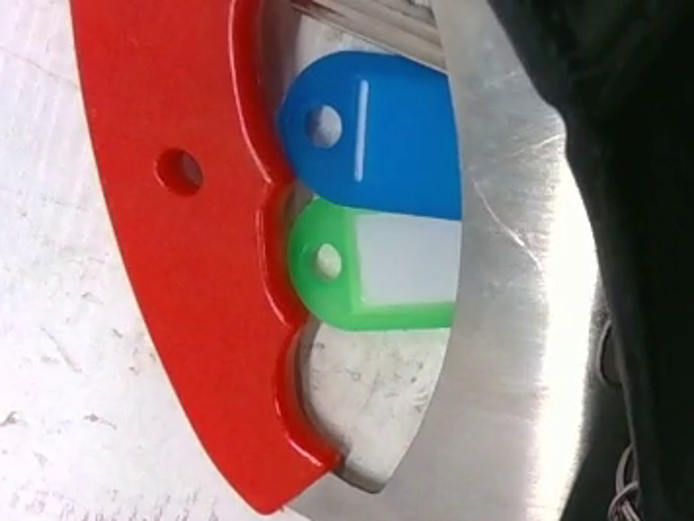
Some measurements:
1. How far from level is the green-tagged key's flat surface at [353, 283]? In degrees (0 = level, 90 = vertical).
4 deg.
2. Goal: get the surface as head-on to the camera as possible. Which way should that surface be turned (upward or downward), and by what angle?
Turn it 11 deg upward.
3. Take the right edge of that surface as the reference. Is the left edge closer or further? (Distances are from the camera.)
Further.
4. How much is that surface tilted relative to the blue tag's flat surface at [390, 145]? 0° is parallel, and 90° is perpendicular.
3 deg.
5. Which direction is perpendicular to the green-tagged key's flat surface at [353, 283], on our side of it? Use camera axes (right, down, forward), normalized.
(-0.36, 0.15, -0.92)
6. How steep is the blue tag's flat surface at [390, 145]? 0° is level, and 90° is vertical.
6 deg.
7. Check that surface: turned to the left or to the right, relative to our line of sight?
To the left.
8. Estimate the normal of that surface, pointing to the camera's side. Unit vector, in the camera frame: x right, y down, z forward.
(-0.36, 0.10, -0.93)
